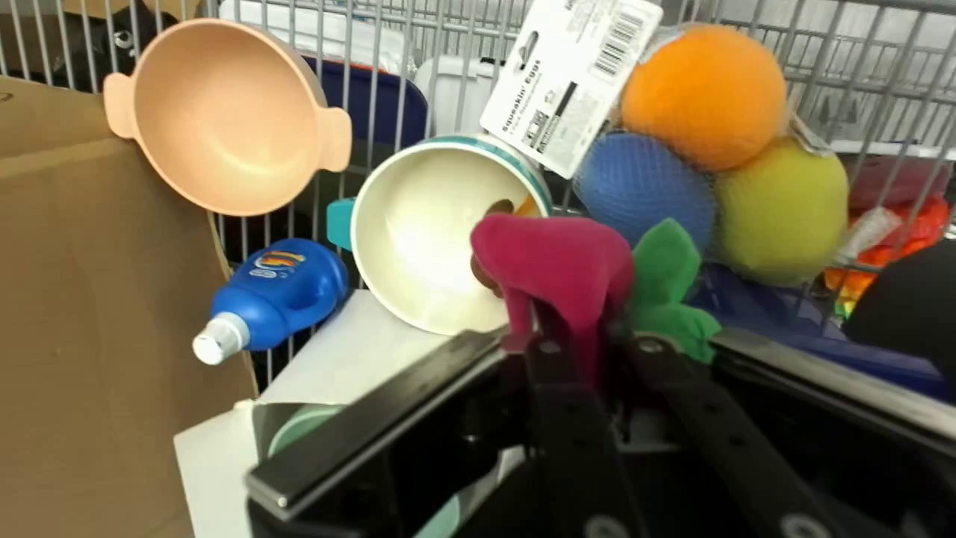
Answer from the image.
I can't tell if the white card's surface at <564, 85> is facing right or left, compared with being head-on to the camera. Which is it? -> Left
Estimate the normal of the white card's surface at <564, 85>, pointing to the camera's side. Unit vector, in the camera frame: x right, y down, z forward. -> (-0.58, 0.13, -0.80)
